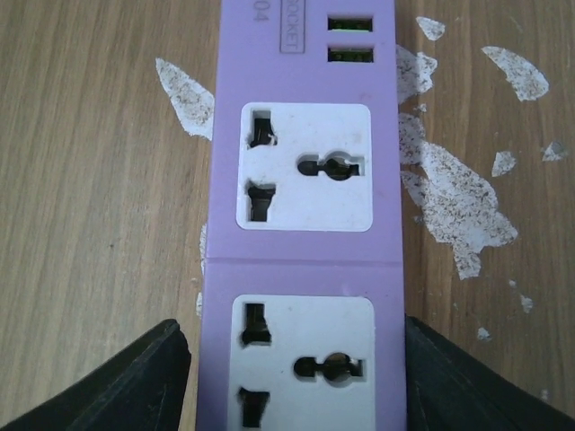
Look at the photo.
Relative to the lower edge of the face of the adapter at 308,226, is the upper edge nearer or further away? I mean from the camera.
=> Further away
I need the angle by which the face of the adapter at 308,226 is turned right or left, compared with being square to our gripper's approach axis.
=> Right by 2 degrees
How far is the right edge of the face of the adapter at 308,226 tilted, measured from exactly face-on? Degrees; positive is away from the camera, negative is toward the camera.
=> 4
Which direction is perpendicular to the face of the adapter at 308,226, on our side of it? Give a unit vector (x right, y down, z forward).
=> x=0.01, y=-0.20, z=-0.98
